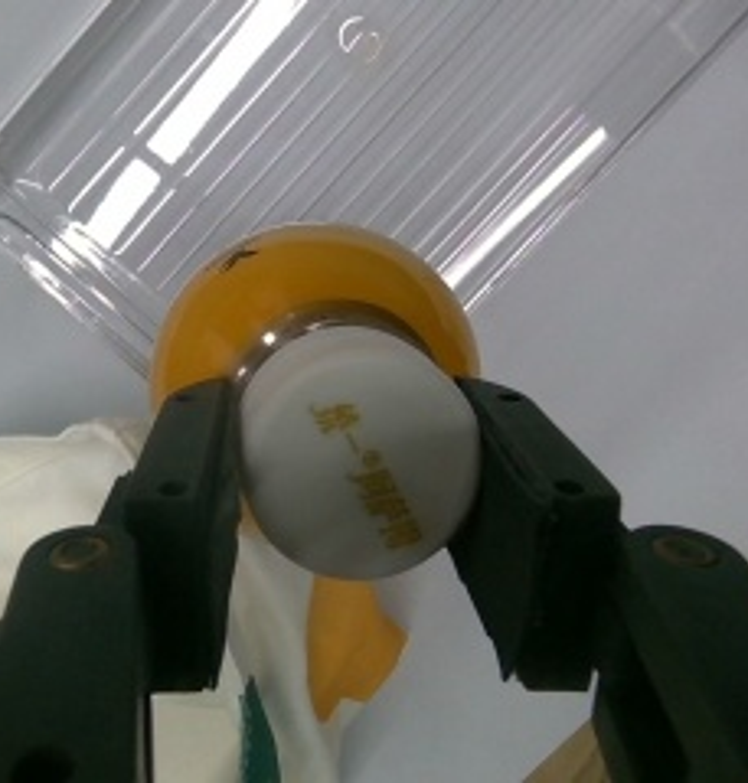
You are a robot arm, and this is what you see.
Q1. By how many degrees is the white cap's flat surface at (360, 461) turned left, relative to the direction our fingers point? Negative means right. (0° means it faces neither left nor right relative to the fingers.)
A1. 0

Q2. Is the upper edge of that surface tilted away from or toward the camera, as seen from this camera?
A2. toward

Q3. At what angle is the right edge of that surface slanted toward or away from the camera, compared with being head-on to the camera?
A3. 7 degrees away

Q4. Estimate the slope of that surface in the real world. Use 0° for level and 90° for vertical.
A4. 3 degrees

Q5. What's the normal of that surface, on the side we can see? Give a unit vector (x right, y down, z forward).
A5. [0.14, 0.14, -0.98]

